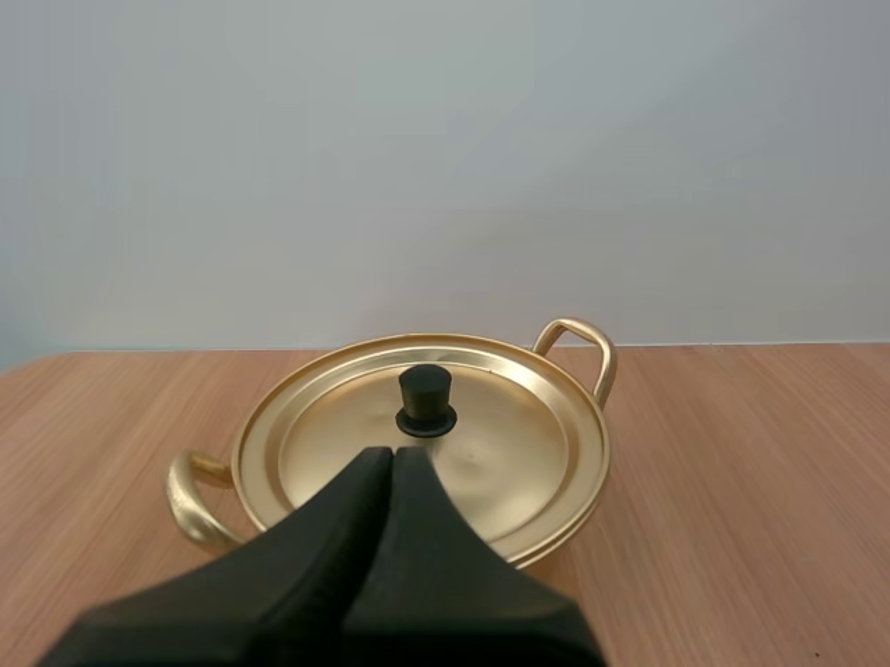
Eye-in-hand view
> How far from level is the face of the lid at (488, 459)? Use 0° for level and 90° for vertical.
2 degrees
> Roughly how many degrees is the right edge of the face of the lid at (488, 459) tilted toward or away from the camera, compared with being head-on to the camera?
3 degrees away
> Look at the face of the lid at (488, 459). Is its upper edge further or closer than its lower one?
further
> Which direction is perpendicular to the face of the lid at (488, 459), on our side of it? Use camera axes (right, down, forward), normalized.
[0.00, -0.89, -0.46]
